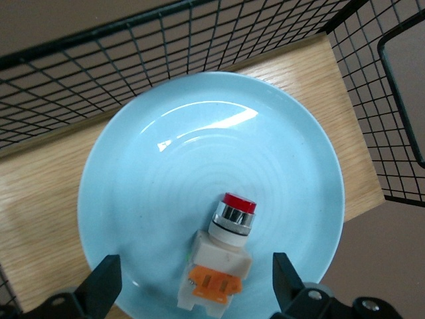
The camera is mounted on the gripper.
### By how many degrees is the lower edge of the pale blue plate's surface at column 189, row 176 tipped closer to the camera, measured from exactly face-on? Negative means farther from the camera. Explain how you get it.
Normal (right, down, forward): [0.13, 0.01, -0.99]
Result: -4

